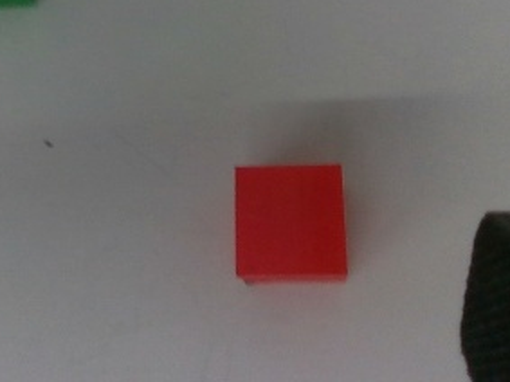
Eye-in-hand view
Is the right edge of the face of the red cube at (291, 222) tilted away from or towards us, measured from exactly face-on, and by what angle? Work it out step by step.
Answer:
Normal (right, down, forward): x=-0.08, y=-0.22, z=-0.97
Result: 2 degrees towards
